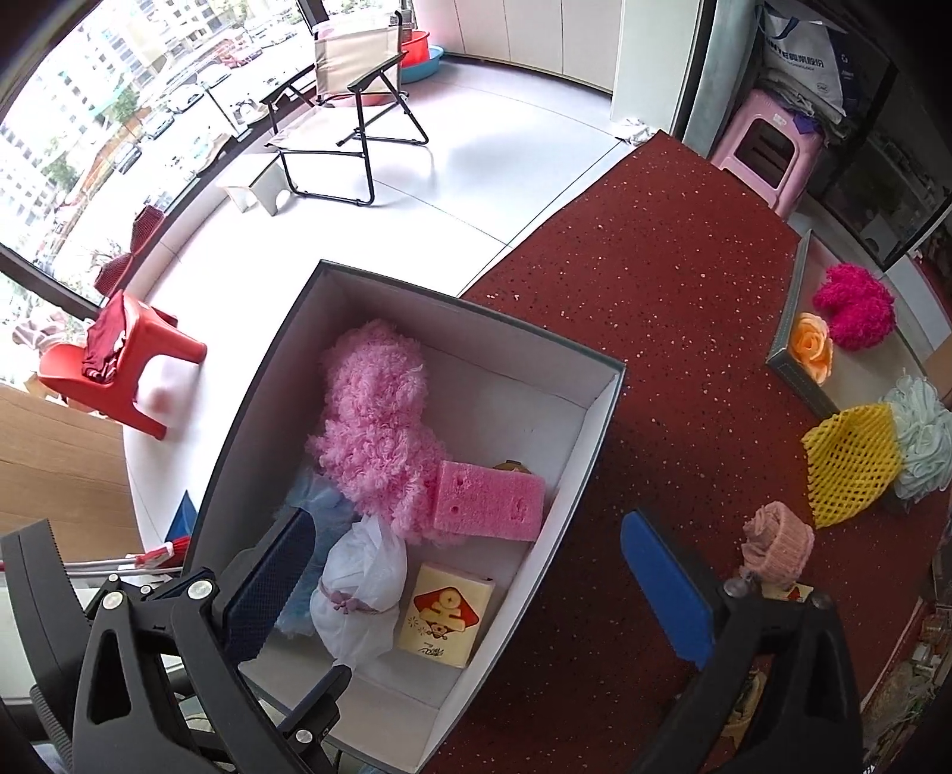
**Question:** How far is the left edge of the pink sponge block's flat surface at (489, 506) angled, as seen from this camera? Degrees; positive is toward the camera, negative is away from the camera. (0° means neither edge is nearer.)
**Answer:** 16

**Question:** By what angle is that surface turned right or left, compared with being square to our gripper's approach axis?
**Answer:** Right by 13 deg

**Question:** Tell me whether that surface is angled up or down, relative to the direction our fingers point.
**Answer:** Up

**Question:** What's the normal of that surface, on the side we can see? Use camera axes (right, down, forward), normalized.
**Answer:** (0.24, -0.17, -0.96)

